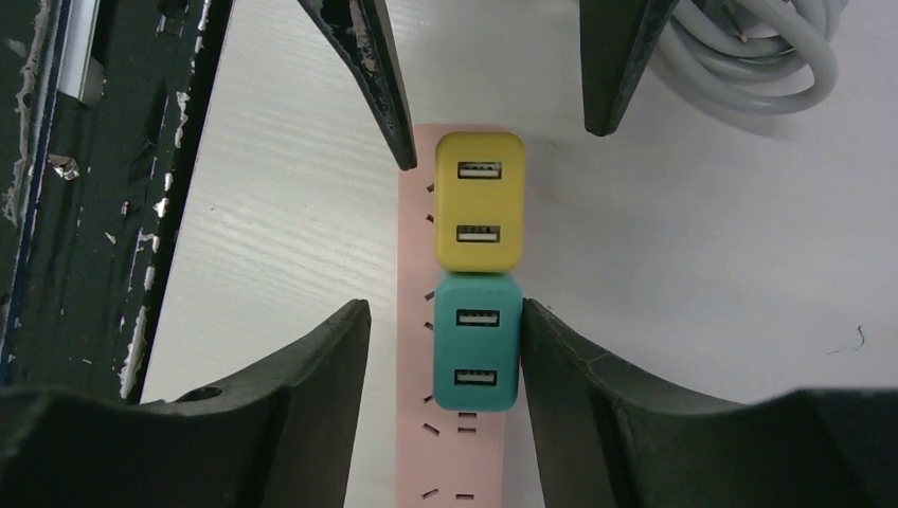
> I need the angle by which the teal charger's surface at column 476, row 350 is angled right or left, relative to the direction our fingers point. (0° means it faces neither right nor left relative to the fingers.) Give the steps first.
Normal (right, down, forward): (-0.04, 0.11, -0.99)
Fingers: (0.00, -0.77, 0.63)
Result: 3° left.
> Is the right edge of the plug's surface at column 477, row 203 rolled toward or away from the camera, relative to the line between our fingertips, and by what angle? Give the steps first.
Normal (right, down, forward): (-0.03, 0.11, -0.99)
Line between the fingertips: (1.00, 0.00, 0.00)
Result: 2° toward the camera.
